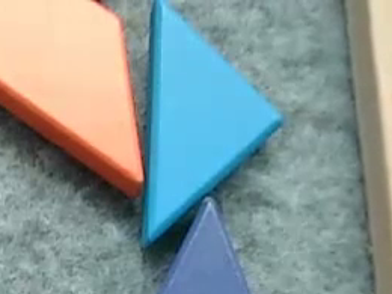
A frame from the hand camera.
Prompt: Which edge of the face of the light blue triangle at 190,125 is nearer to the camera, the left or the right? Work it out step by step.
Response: Normal (right, down, forward): x=0.17, y=-0.36, z=-0.92
Result: left

